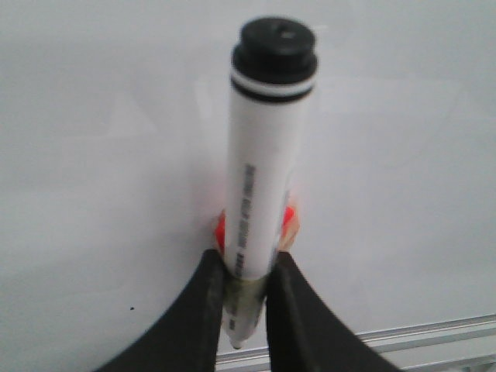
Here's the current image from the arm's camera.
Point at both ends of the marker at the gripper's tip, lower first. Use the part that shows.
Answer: [239, 348] and [276, 17]
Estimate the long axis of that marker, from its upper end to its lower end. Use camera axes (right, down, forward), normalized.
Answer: x=-0.06, y=0.71, z=0.70
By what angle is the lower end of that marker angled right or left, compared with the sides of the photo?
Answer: Left by 7°
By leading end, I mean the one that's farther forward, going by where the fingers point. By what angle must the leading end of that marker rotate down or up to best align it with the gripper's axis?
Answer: Turn it up by 68°
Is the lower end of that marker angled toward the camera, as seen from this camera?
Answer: No
